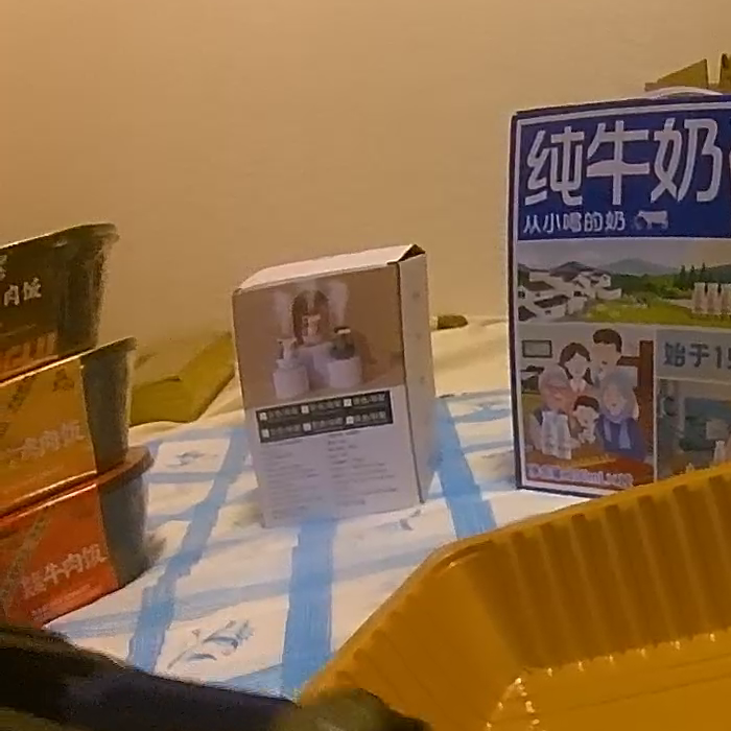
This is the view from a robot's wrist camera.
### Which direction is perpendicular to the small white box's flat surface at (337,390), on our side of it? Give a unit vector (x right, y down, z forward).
x=-0.23, y=0.16, z=-0.96

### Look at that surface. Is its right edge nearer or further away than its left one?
Nearer

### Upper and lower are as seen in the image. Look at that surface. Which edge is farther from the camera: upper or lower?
Lower

